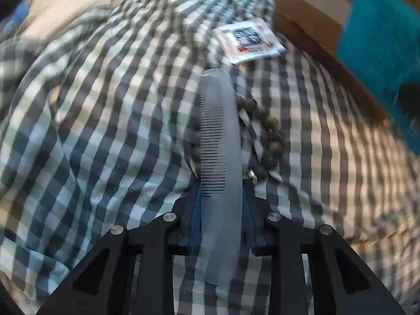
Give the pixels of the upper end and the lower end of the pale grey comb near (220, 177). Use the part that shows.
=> (219, 69) and (222, 283)
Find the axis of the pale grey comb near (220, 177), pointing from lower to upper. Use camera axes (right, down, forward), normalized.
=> (0.00, -0.99, 0.15)
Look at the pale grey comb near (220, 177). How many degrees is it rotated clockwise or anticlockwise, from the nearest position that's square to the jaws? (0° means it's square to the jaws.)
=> 1° anticlockwise
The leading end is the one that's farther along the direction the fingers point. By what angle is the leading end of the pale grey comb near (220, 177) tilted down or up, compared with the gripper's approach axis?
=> 60° up
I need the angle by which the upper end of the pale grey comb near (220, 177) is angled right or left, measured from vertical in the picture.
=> 1° left
